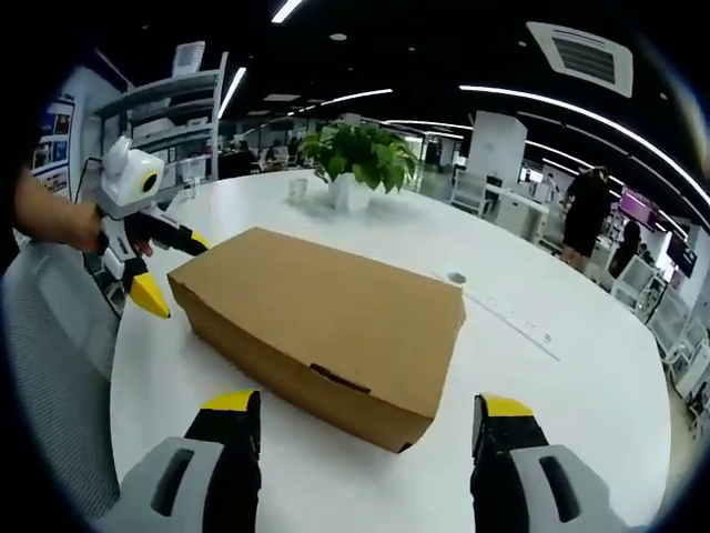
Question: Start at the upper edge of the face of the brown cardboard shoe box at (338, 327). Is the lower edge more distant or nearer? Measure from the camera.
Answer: Nearer.

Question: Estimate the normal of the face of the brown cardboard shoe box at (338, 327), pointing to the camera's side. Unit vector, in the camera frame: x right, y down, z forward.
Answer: x=0.07, y=-0.87, z=-0.49

